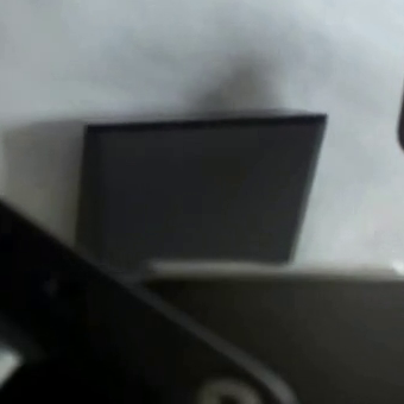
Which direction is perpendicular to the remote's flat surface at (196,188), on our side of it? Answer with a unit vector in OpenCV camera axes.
[0.23, 0.47, -0.85]
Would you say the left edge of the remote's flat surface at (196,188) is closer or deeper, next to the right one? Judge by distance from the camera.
closer
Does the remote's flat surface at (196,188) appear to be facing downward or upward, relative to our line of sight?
downward
